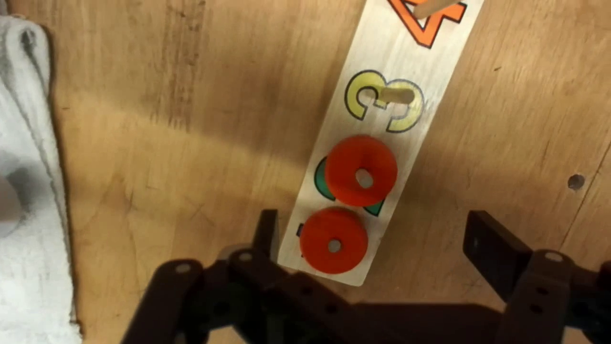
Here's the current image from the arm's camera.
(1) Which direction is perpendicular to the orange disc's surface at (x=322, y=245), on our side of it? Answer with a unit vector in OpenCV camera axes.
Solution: (0.00, 0.13, -0.99)
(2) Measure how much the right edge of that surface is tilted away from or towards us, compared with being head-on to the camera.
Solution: 3° away
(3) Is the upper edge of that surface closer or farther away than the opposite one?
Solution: closer
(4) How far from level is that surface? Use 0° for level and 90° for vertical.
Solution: 7°
